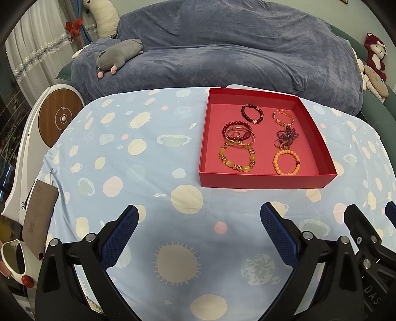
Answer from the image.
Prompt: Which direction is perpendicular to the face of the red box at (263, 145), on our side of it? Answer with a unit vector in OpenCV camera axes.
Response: (-0.09, -0.57, -0.82)

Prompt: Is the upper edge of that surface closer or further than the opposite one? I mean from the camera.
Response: further

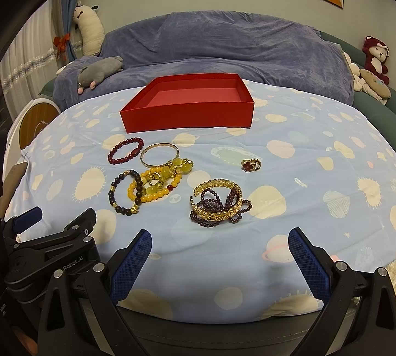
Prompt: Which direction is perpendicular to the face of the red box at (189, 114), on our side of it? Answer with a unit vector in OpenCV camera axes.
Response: (-0.05, 0.74, -0.67)

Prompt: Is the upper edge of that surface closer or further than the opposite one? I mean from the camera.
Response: closer

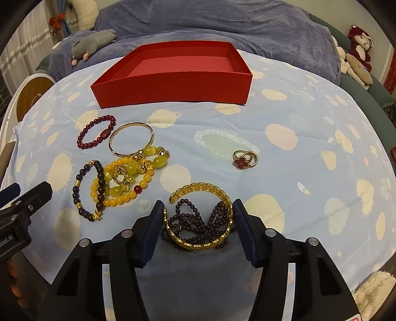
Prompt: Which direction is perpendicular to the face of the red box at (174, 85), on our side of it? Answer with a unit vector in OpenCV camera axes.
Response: (-0.04, 0.84, -0.55)

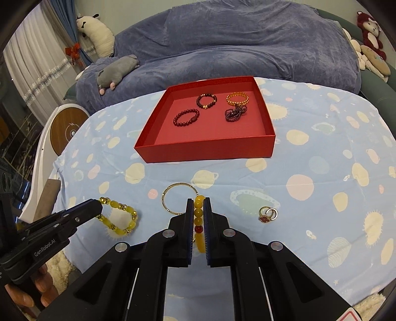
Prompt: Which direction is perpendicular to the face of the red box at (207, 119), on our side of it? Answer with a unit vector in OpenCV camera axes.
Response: (-0.25, -0.59, -0.77)

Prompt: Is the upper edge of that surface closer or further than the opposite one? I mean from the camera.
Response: further

